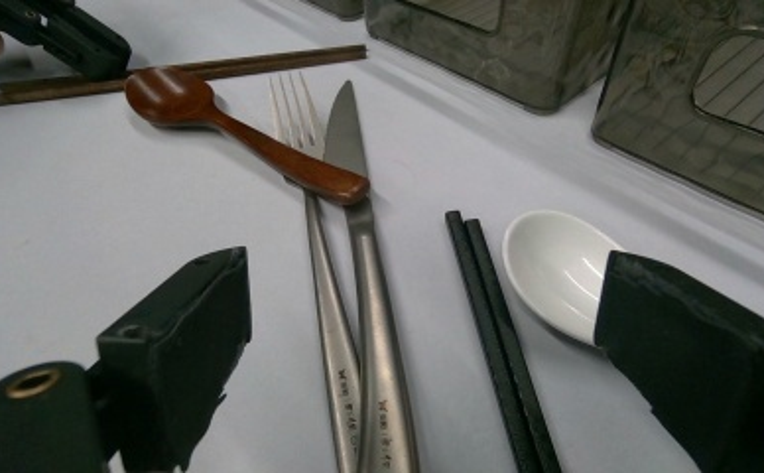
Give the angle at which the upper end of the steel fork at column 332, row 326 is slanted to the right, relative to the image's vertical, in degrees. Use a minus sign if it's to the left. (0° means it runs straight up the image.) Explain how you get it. Ends: upper column 310, row 195; lower column 358, row 471
Result: -10
